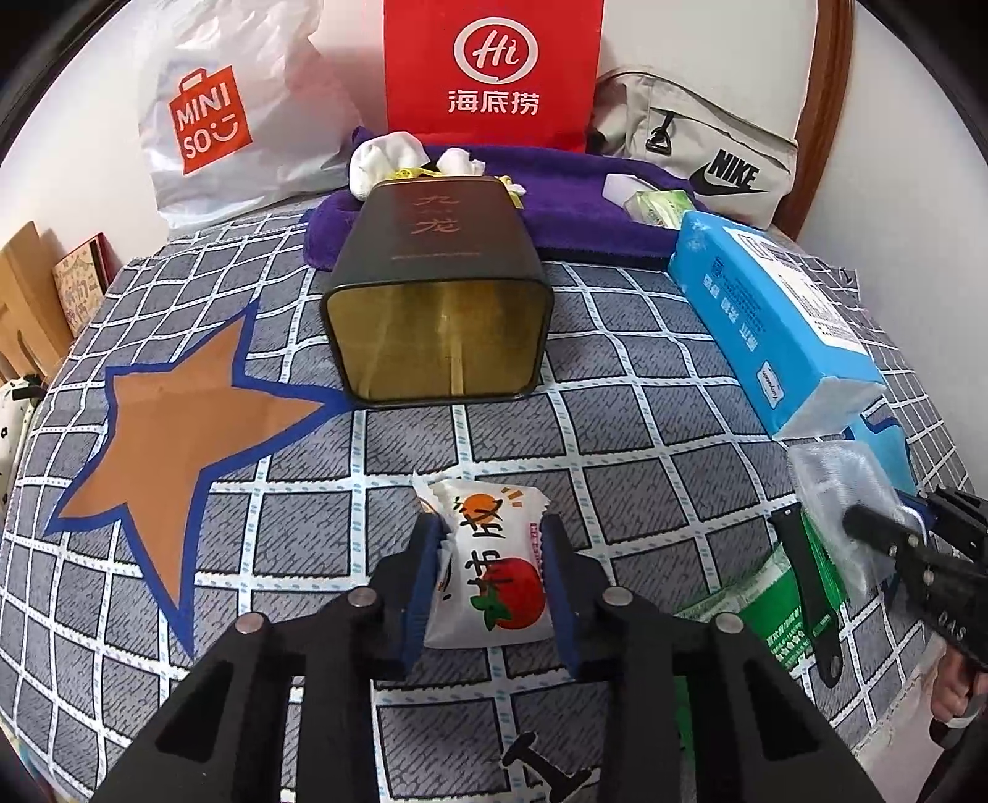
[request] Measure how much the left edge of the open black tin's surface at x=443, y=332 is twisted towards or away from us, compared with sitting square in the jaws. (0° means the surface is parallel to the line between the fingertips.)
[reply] 6 degrees towards
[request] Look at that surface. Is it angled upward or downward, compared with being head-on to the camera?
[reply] down
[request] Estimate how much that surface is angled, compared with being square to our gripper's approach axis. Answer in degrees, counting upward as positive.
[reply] -40
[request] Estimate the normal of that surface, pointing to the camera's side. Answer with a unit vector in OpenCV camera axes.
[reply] (0.11, 0.77, -0.63)
